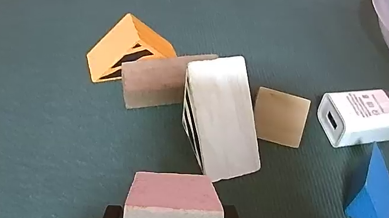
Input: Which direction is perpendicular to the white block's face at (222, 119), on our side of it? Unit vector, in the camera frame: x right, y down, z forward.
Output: (0.29, -0.02, -0.96)
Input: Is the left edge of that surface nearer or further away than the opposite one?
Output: nearer
